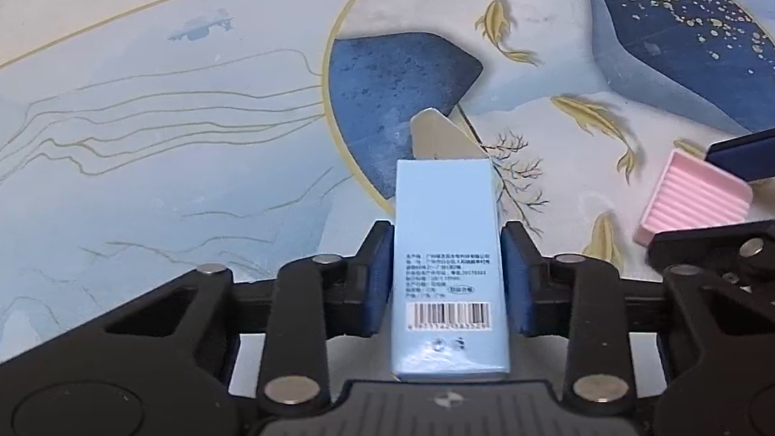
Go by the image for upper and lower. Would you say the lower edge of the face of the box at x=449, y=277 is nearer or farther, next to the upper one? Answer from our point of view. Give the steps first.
Normal (right, down, forward): [-0.12, -0.52, -0.85]
Result: nearer
